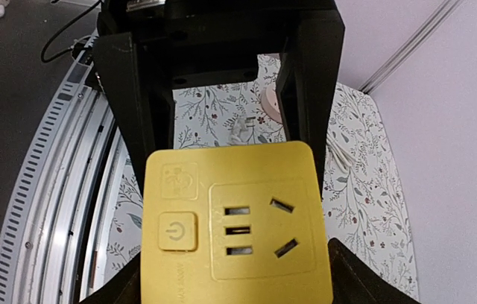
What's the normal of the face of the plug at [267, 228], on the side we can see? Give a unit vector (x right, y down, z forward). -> [-0.03, -0.43, -0.90]
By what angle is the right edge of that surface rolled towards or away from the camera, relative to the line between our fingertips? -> 0°
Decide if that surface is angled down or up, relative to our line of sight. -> Up
